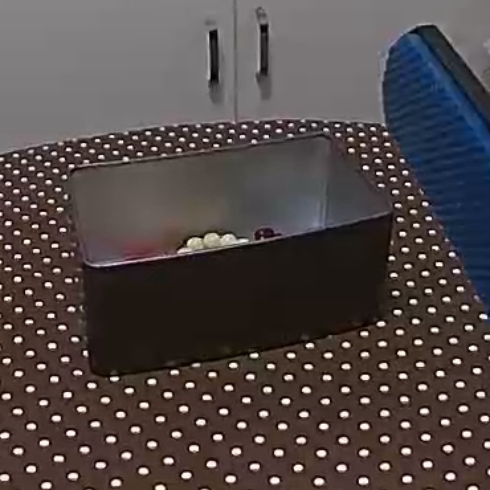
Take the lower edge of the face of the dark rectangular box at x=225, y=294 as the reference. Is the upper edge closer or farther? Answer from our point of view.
closer
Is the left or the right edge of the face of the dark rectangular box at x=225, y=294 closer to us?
left
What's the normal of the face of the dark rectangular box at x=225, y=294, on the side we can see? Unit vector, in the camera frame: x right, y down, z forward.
[0.18, 0.55, -0.82]
